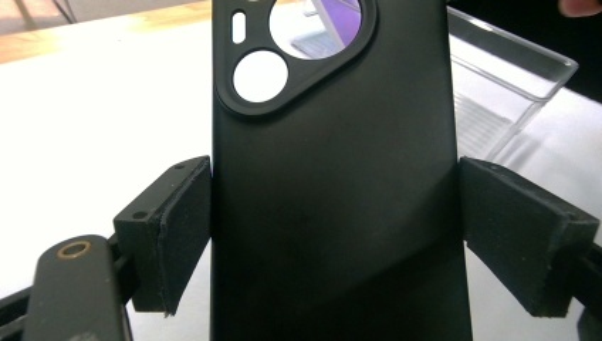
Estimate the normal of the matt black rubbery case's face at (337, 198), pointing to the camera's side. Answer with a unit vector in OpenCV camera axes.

[-0.04, -0.07, -1.00]

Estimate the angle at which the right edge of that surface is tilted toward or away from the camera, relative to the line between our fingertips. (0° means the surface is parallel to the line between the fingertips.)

toward by 2°

